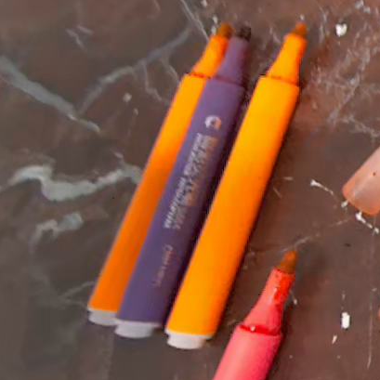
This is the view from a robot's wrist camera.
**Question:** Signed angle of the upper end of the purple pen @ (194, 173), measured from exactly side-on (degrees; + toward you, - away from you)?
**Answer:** -2

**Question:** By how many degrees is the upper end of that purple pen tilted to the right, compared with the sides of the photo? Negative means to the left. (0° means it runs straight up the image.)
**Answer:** 20

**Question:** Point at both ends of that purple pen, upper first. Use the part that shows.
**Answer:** (246, 29) and (135, 337)

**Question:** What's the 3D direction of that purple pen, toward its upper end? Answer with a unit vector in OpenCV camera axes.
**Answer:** [0.26, -0.97, 0.01]

